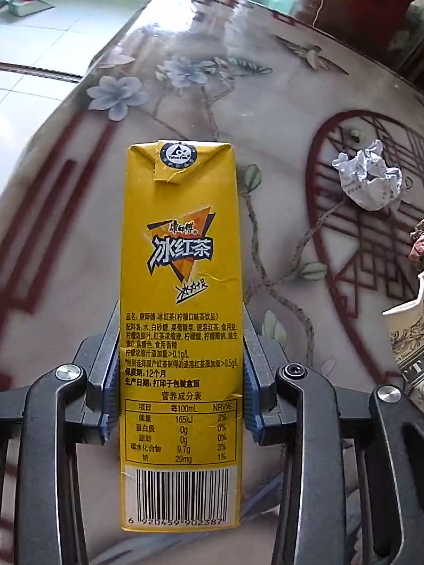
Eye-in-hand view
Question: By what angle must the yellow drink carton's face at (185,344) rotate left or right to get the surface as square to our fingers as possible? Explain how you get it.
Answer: Normal (right, down, forward): [0.10, -0.08, -0.99]
Fingers: [-0.11, -0.44, 0.89]
Result: Turn it right by 1°.

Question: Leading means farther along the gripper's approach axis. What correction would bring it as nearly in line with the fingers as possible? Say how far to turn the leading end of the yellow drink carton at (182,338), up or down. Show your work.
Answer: Ends: upper (176,140); lower (187,532)
Axis, lower to upper (right, down, forward): [-0.04, -1.00, 0.08]
Fingers: [-0.11, -0.44, 0.89]
Result: Turn it down by 60°.

